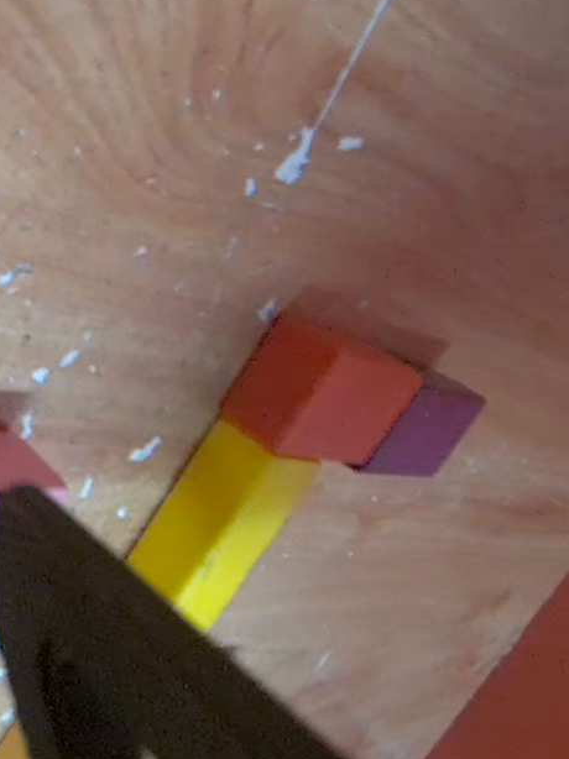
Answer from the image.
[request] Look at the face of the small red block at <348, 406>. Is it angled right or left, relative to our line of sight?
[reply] Right
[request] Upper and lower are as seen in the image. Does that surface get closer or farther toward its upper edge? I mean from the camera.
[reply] Closer
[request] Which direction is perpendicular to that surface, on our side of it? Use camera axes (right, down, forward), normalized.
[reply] x=0.79, y=0.53, z=-0.31
